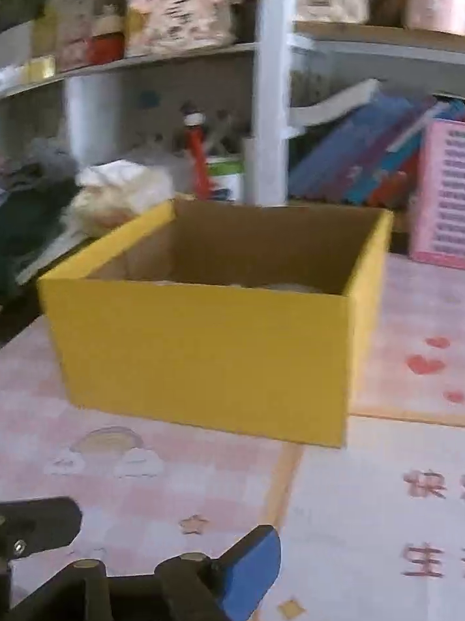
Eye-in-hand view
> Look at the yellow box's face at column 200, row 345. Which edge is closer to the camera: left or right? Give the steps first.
Normal (right, down, forward): [-0.34, 0.45, -0.83]
Result: right
